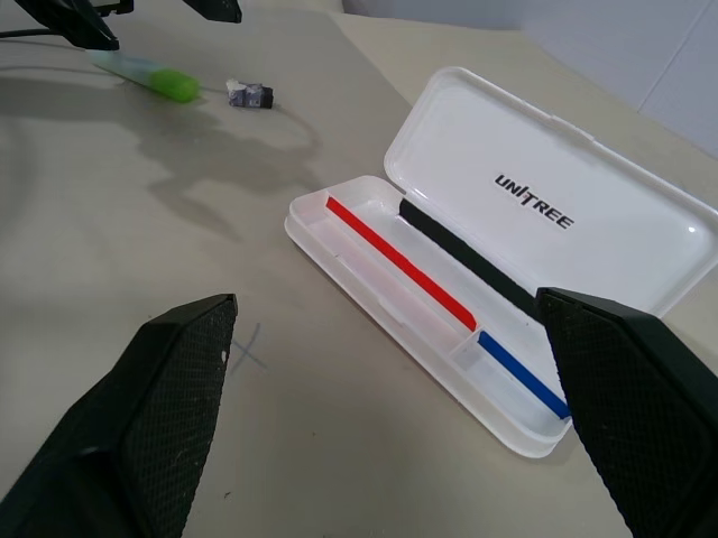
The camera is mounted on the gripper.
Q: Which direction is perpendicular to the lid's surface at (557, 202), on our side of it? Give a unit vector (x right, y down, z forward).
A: (-0.53, 0.08, -0.84)
